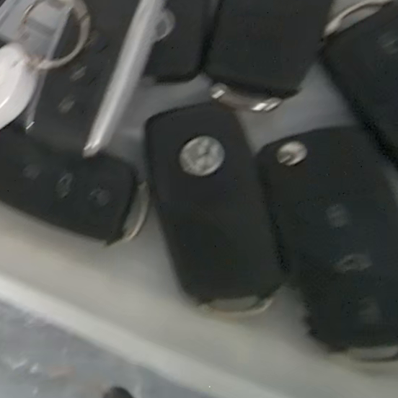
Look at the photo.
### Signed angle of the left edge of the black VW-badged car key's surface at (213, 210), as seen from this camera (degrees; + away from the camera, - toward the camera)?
-7

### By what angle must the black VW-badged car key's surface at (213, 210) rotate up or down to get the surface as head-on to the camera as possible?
turn it 2 deg down

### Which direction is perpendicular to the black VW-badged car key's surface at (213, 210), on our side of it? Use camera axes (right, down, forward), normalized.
(0.10, -0.05, -0.99)

